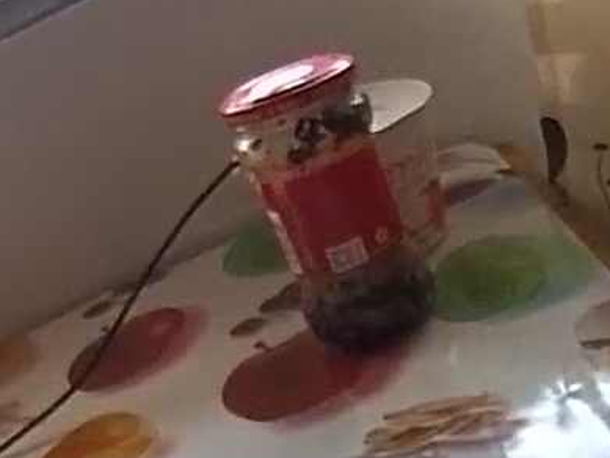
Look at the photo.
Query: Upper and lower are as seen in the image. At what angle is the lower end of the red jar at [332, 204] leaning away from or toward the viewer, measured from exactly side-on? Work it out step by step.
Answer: Ends: lower [385, 343]; upper [280, 65]
Axis, upper to lower (right, down, forward): (0.35, 0.87, 0.33)
Result: 19 degrees away
